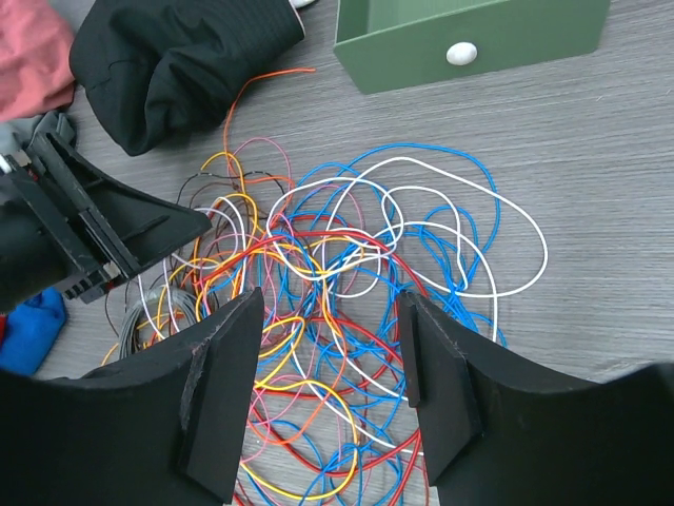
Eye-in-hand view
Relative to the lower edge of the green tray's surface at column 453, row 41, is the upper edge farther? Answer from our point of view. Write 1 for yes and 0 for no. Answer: 0
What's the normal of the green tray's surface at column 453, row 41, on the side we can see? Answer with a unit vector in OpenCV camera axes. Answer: x=-0.06, y=0.98, z=-0.20
